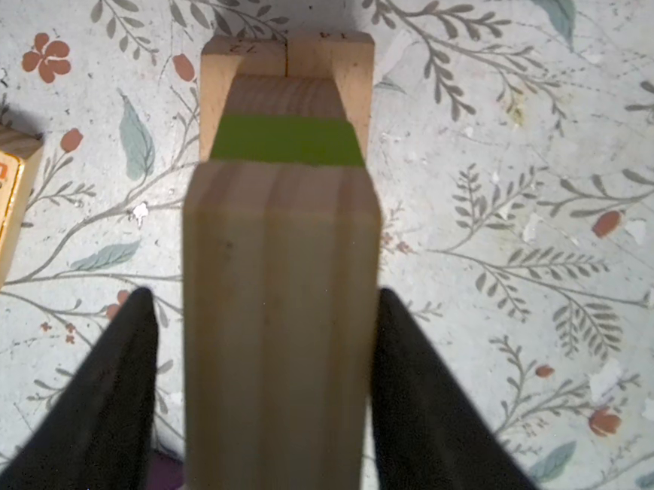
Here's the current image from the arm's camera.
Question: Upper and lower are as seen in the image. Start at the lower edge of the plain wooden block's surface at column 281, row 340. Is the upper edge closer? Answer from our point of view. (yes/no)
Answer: yes

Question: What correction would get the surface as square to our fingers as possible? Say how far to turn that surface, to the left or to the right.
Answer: turn it right by 2 degrees

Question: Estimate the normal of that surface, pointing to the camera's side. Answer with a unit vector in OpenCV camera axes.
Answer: [0.08, 0.54, -0.84]

